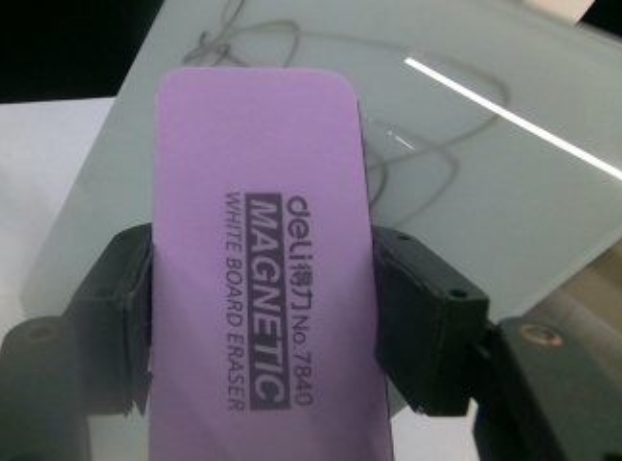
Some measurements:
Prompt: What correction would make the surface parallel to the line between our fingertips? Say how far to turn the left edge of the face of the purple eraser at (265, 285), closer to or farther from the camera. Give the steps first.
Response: Normal (right, down, forward): [0.20, -0.12, -0.97]
Line between the fingertips: [0.98, 0.01, 0.21]
Result: Turn it 1 deg closer to the camera.

